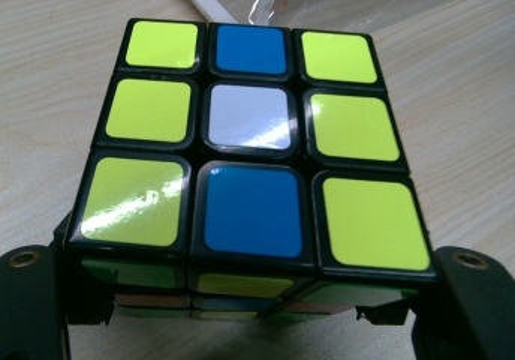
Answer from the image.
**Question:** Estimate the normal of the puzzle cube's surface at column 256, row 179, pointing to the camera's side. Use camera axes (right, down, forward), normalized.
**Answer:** [0.16, -0.47, -0.87]

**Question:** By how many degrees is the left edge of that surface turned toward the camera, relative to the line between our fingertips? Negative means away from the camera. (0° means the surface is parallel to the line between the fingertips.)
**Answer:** 0

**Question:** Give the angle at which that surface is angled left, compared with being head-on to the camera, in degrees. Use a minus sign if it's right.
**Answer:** -10

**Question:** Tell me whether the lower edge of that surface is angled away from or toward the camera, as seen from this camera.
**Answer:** toward the camera

